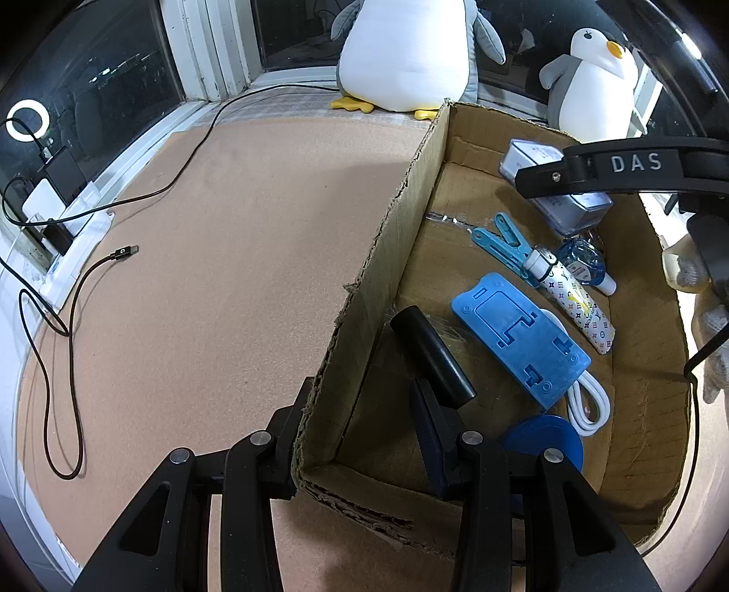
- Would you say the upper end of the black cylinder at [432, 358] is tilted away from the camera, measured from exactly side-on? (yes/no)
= Yes.
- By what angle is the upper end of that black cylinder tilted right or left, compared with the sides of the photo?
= 34 degrees left.
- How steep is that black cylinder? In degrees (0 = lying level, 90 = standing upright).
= 1 degree.
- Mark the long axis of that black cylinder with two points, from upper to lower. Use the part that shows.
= [400, 311] and [463, 405]
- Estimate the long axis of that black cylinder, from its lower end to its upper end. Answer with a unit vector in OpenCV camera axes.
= [-0.48, -0.74, 0.46]
